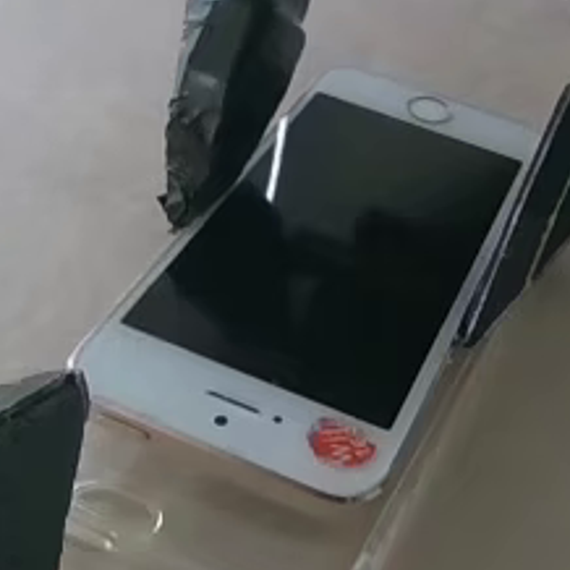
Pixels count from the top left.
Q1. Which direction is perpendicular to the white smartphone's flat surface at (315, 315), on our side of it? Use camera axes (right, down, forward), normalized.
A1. (0.04, -0.75, -0.66)

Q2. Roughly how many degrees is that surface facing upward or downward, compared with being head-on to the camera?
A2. up by 47 degrees

